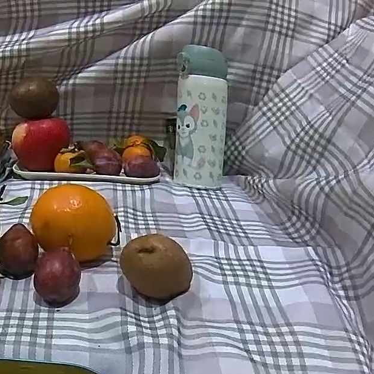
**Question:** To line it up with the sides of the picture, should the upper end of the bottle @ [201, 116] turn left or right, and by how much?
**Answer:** turn it left by 4 degrees

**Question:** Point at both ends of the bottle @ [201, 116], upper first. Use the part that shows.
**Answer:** [205, 46] and [194, 187]

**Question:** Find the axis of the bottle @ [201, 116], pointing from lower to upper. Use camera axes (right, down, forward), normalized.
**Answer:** x=0.13, y=-0.98, z=-0.12

